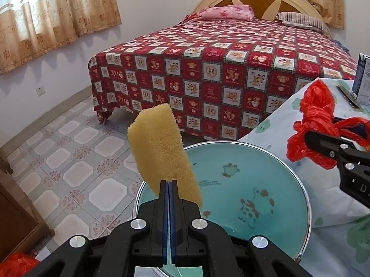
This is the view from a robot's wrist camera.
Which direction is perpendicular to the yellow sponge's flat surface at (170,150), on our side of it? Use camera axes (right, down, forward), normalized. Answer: (0.56, 0.00, -0.83)
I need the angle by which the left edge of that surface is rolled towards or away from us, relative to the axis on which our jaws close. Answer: Towards by 28°.
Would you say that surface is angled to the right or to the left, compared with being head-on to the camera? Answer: Right.
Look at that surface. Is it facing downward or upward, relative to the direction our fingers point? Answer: Up.
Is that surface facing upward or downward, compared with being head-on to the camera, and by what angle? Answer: Down by 3°.
